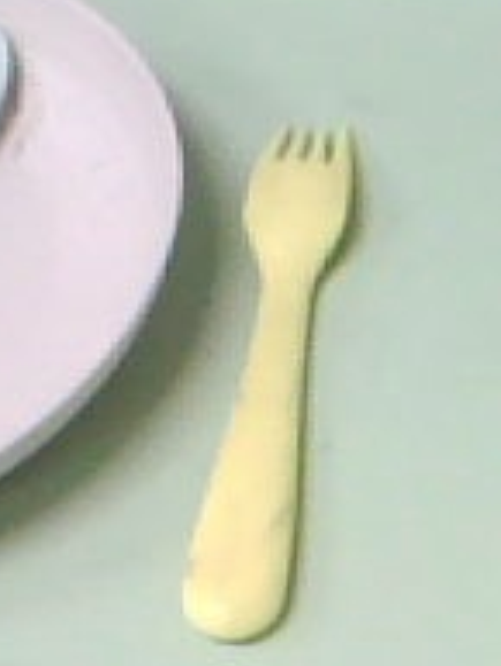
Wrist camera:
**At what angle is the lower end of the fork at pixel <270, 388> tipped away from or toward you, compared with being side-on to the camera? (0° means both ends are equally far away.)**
Toward me by 41 degrees.

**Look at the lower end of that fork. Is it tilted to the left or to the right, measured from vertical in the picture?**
To the left.

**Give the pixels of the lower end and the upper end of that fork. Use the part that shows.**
<230, 641> and <312, 123>

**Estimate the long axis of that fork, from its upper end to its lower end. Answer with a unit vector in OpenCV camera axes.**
x=-0.13, y=0.73, z=-0.67

